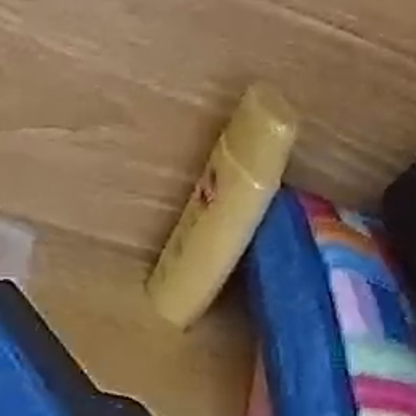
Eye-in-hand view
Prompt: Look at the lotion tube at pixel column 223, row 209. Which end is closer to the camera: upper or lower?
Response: Upper

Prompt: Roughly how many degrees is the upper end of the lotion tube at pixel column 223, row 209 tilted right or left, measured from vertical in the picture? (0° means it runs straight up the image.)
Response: Right by 26°

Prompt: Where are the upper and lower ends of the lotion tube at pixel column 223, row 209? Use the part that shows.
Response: column 276, row 92 and column 163, row 322

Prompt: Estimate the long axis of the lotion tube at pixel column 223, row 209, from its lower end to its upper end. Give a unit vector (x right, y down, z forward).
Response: [0.41, -0.80, -0.44]

